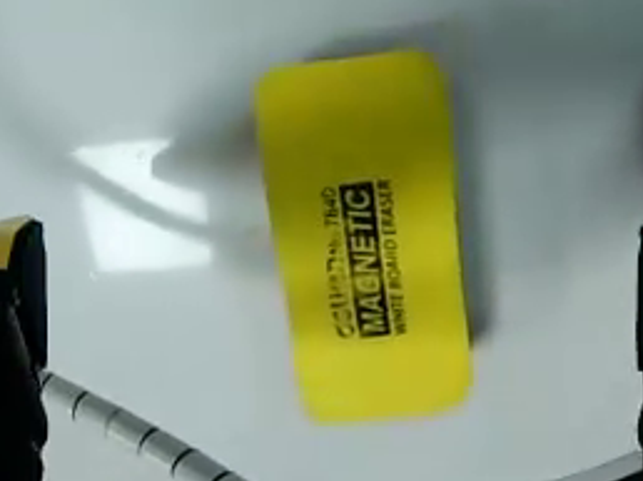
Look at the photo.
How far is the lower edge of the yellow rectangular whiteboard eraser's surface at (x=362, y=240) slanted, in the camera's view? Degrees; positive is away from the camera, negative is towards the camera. 19
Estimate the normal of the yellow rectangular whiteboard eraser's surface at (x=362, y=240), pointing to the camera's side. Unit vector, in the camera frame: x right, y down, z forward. [-0.08, 0.33, -0.94]
